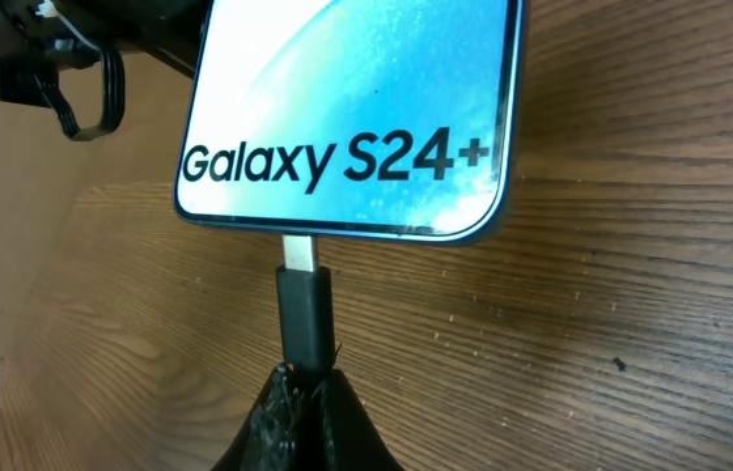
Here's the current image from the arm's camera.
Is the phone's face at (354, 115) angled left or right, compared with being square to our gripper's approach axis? Left.
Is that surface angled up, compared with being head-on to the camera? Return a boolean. True
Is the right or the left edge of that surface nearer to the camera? Right.
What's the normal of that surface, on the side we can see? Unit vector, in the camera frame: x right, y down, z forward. (-0.40, -0.16, -0.90)
